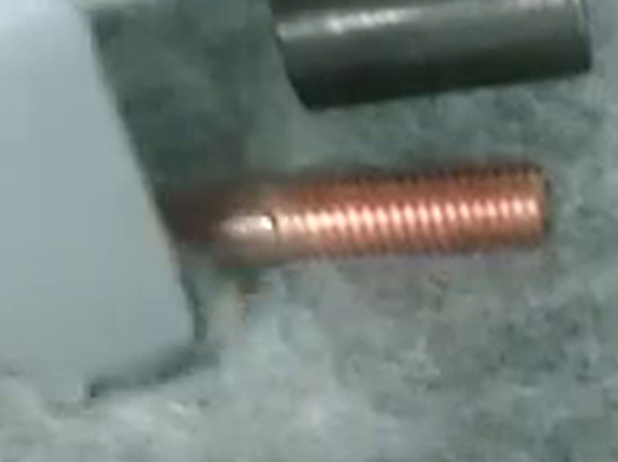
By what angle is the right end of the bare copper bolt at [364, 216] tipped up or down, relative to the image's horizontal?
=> 3 degrees up
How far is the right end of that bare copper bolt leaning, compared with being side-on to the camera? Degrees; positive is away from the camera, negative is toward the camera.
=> -7
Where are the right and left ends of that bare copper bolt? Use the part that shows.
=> [548, 206] and [166, 227]
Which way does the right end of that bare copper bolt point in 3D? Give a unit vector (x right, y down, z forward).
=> (0.98, -0.11, -0.16)
